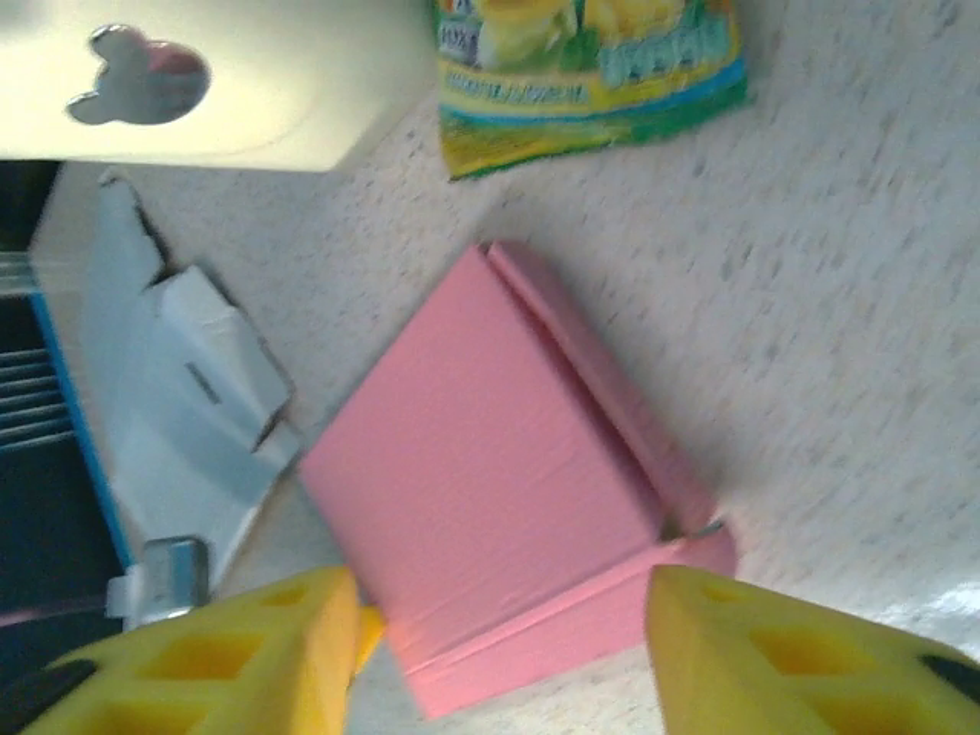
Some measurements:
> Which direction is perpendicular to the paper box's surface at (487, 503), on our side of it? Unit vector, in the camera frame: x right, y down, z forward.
[-0.68, 0.16, -0.72]
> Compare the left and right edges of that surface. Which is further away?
left
